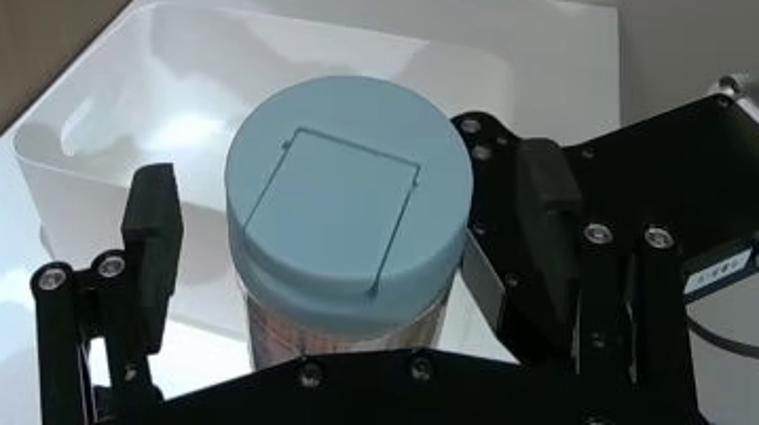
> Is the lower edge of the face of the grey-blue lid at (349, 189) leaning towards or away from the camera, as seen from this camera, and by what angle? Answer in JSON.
{"direction": "towards", "degrees": 36}
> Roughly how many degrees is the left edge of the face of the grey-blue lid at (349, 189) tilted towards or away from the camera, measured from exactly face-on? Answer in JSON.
{"direction": "none", "degrees": 0}
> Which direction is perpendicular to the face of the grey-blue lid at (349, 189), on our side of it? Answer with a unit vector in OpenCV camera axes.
[0.02, -0.57, -0.82]
